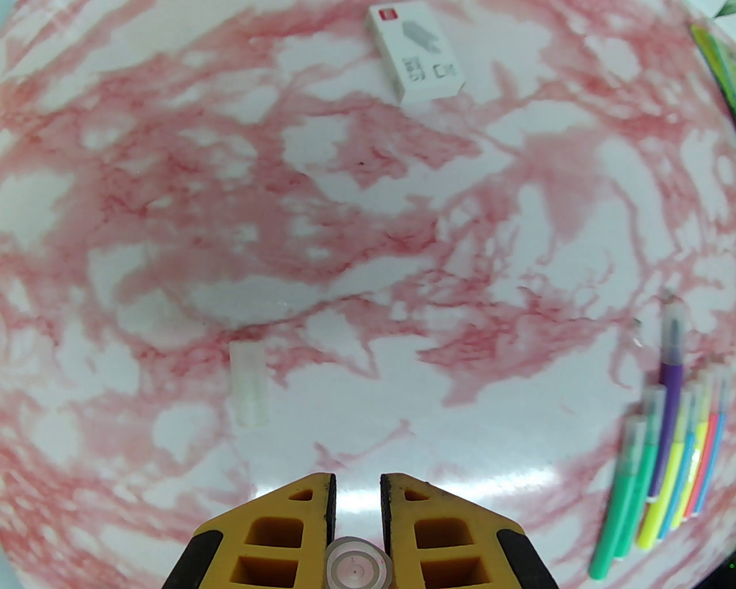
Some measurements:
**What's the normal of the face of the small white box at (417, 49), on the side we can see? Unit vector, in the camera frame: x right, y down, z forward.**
[0.06, 0.03, -1.00]

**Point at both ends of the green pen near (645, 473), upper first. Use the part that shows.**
(658, 385) and (620, 558)

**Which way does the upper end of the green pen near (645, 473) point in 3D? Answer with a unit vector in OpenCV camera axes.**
[-0.05, -1.00, 0.02]

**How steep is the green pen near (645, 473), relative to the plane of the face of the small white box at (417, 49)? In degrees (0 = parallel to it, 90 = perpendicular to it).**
3 degrees

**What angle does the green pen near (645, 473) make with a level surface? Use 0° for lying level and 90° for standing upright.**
2 degrees

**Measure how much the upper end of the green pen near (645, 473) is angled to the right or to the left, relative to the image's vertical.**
Right by 12 degrees

